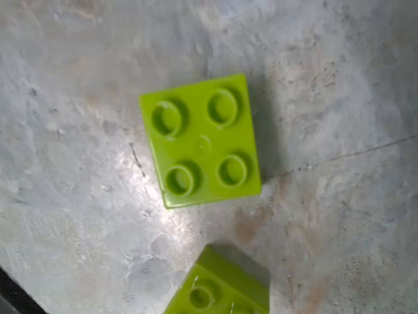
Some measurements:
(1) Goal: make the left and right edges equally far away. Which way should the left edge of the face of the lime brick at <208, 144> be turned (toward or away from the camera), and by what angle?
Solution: Turn it toward the camera by 8°
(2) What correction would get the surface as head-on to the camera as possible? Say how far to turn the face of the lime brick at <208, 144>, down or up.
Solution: Turn it up by 2°
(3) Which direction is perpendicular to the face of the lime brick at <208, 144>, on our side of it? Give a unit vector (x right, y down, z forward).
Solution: (-0.15, 0.07, -0.99)
